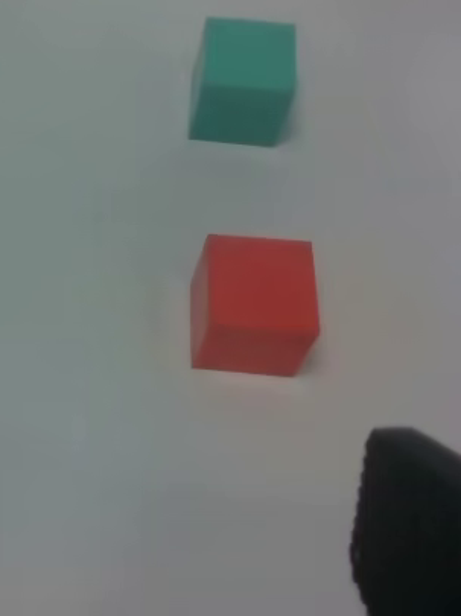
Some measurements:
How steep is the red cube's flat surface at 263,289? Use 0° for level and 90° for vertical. 4°.
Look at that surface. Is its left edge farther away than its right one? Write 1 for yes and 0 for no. 0
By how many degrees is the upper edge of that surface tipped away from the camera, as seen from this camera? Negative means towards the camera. 29
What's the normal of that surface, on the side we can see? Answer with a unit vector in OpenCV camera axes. x=0.17, y=-0.46, z=-0.87
